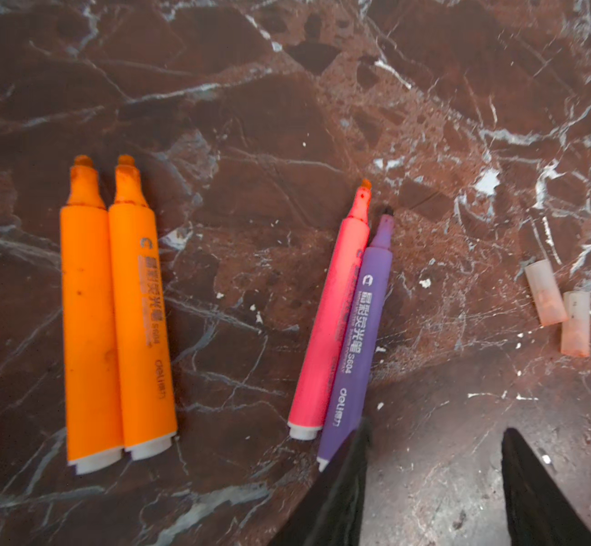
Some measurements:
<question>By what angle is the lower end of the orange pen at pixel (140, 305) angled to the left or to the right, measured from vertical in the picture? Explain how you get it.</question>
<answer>Ends: lower (151, 455); upper (129, 155)
Result: to the right by 4°</answer>
